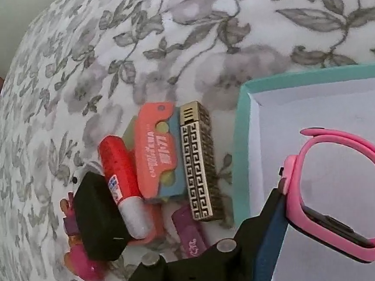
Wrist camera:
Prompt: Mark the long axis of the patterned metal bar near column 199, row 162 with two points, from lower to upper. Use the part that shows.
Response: column 210, row 222 and column 194, row 101

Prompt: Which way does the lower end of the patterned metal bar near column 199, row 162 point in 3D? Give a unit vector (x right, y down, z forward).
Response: x=0.08, y=0.92, z=-0.38

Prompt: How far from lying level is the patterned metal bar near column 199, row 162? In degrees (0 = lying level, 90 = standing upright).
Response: 0°

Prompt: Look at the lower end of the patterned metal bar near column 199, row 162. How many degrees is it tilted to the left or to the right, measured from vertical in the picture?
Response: to the right by 8°

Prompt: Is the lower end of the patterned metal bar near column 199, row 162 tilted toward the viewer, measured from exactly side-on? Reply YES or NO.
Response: YES

